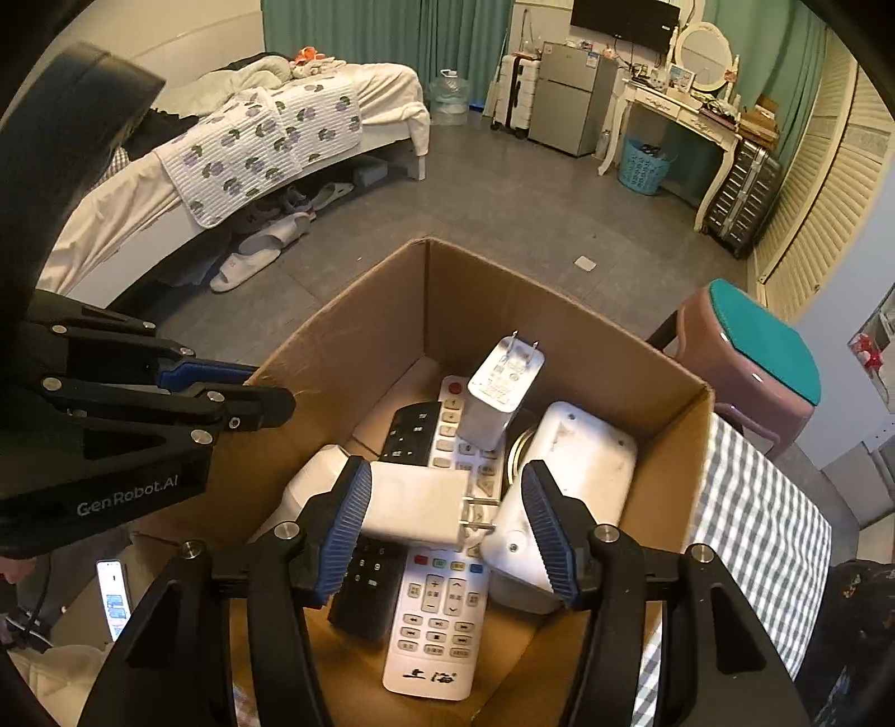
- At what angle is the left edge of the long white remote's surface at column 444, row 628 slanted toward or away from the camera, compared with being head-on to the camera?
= toward by 4 degrees
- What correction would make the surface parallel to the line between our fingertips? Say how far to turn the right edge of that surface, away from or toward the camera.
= turn it toward the camera by 4 degrees
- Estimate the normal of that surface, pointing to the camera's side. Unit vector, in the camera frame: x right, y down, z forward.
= x=0.08, y=-0.59, z=-0.80
